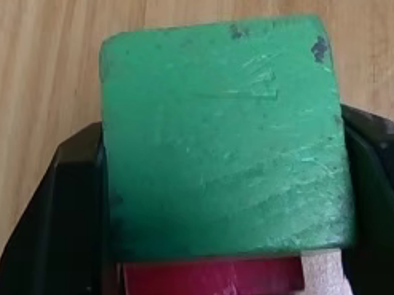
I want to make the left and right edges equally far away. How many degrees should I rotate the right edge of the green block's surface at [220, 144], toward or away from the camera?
turn it 2 deg toward the camera
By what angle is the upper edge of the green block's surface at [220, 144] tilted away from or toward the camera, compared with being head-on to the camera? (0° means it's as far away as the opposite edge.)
12 deg away
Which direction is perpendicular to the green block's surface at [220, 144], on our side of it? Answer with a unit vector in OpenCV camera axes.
(0.00, -0.20, -0.98)
